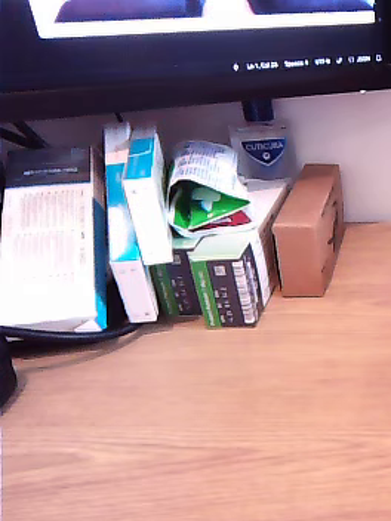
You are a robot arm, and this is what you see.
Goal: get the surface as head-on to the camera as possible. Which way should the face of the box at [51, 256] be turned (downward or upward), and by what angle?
Turn it down by 41 deg
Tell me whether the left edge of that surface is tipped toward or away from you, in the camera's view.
Away
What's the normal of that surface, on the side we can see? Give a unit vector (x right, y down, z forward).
x=-0.25, y=-0.61, z=-0.75
